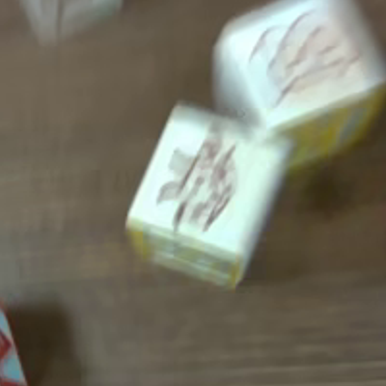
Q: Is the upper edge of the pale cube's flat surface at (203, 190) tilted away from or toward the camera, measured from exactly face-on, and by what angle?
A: away by 18 degrees
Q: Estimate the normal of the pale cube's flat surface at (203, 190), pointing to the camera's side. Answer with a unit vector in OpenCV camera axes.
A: (-0.10, -0.31, -0.95)
